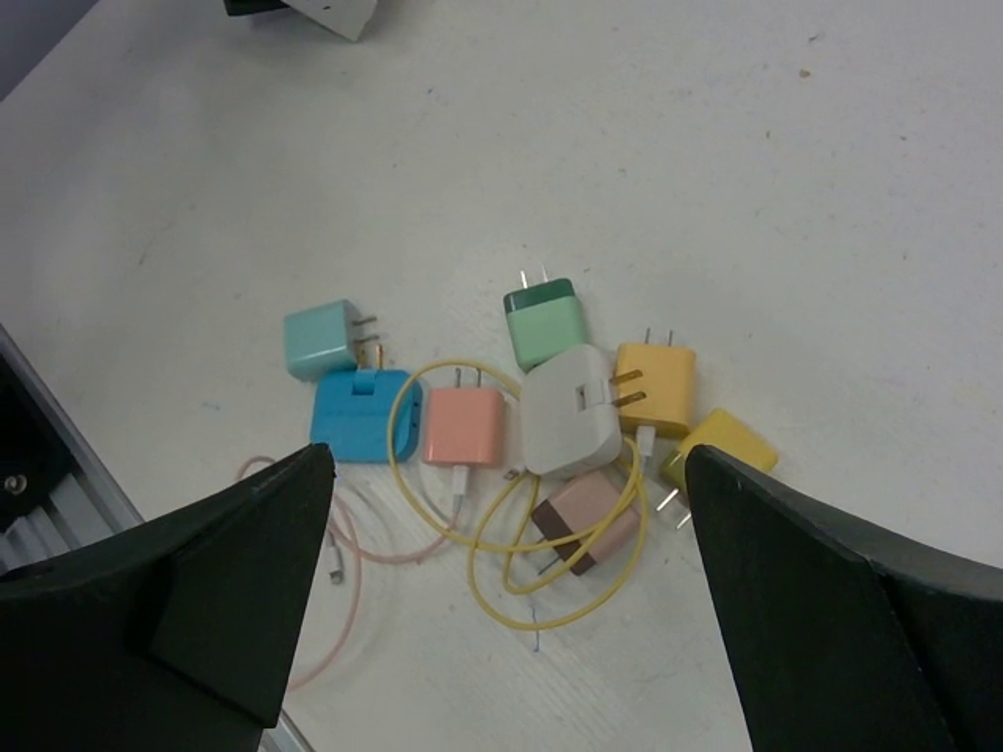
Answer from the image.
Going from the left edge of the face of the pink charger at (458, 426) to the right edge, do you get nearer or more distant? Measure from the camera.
Nearer
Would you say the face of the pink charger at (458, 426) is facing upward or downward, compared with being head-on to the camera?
Up
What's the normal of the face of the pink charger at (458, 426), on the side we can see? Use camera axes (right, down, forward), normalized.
[-0.25, -0.28, -0.93]
